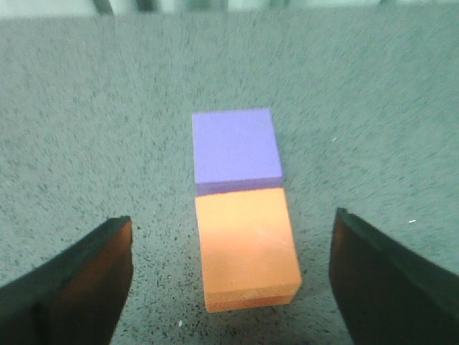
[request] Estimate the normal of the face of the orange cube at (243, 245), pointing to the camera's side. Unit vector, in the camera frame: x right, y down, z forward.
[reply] (0.00, -0.52, -0.86)
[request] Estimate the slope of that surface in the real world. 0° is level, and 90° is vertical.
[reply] 1 degree
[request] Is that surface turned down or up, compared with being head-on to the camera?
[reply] up
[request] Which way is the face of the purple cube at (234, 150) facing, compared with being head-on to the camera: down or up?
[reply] up
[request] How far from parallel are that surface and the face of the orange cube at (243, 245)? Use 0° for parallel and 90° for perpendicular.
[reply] 2 degrees
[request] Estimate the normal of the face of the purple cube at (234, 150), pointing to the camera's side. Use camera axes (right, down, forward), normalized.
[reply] (-0.01, -0.49, -0.87)
